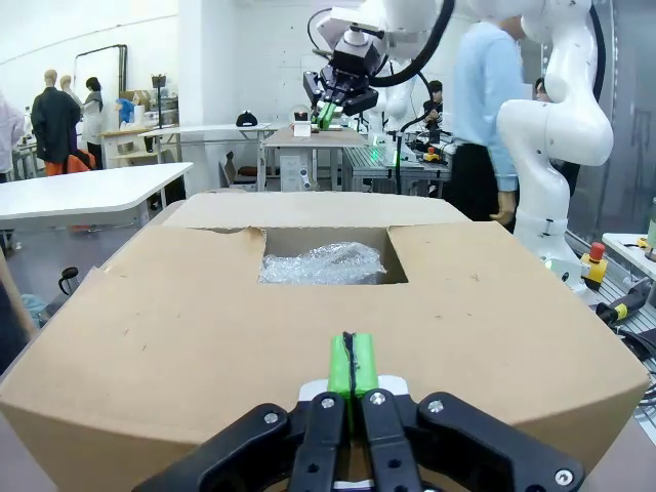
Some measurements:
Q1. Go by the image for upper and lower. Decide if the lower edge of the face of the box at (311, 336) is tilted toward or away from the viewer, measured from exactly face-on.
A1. toward

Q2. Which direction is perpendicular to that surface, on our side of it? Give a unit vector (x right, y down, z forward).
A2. (0.01, -0.92, -0.38)

